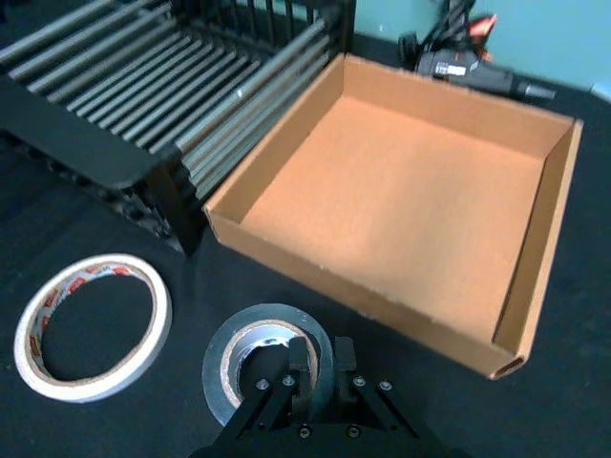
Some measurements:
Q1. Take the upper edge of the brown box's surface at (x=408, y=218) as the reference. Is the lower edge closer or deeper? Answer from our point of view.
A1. Closer.

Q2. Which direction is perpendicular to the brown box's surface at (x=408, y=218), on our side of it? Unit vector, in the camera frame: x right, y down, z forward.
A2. x=-0.04, y=-0.57, z=-0.82

